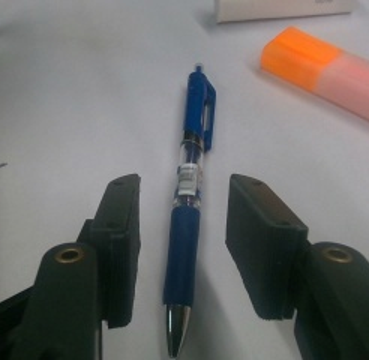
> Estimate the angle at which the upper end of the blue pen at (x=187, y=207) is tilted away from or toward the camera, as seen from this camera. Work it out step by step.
Ends: upper (x=204, y=65); lower (x=170, y=357)
Axis, lower to upper (right, down, forward): x=0.11, y=-0.83, z=0.55
Result: Away by 35 degrees.
